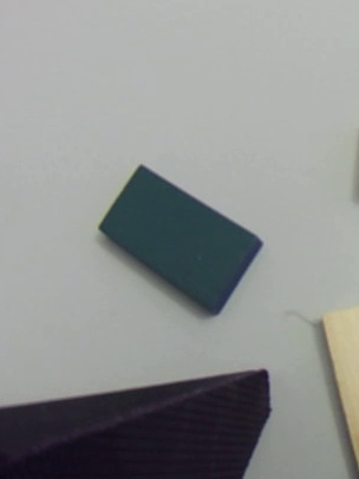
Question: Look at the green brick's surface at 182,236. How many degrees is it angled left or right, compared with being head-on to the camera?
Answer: left by 23 degrees

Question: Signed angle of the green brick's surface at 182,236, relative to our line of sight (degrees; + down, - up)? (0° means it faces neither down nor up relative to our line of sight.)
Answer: -18

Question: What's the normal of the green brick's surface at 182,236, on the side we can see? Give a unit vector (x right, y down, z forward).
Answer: (-0.39, -0.28, -0.88)

